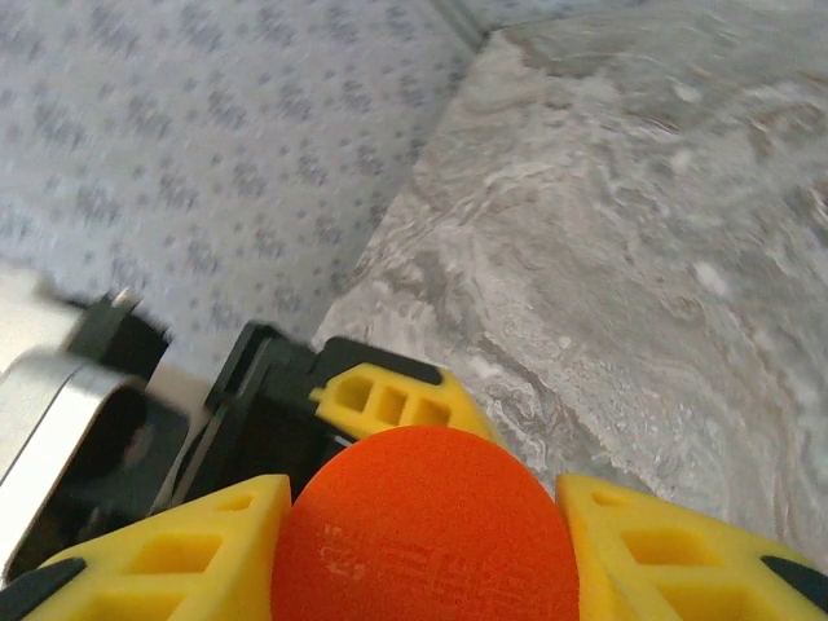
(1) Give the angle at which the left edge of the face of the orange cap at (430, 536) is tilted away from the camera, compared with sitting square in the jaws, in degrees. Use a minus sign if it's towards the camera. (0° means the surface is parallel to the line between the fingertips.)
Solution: 1
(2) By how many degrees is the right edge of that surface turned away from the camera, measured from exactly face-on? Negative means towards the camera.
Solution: -1
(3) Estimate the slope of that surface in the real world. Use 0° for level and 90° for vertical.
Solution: 42°
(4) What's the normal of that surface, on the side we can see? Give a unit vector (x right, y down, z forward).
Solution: [-0.04, -0.45, -0.89]
